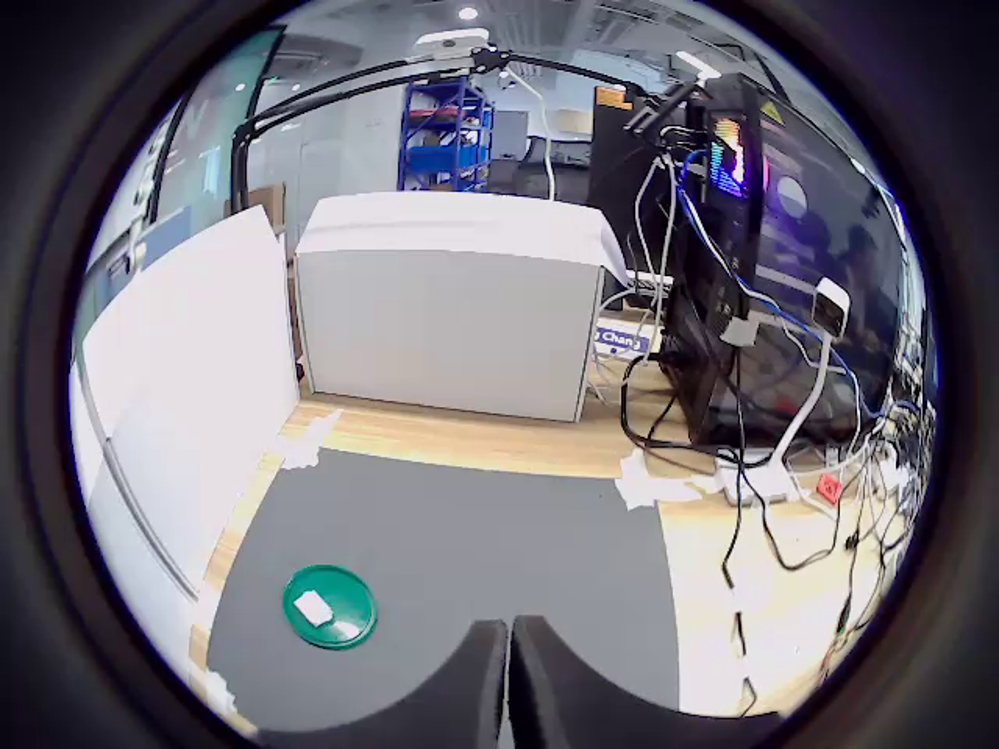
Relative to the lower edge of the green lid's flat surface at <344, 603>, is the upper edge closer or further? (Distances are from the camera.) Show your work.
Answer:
Normal (right, down, forward): [0.04, -0.86, -0.50]
Result: Further
